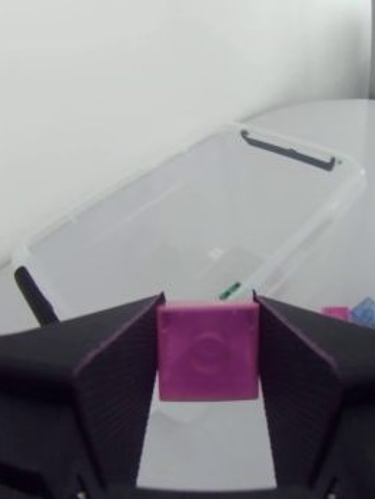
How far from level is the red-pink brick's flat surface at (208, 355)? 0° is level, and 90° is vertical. 46 degrees
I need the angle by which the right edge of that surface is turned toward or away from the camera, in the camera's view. toward by 1 degree
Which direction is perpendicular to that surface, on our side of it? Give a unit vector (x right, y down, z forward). [-0.08, 0.02, -1.00]
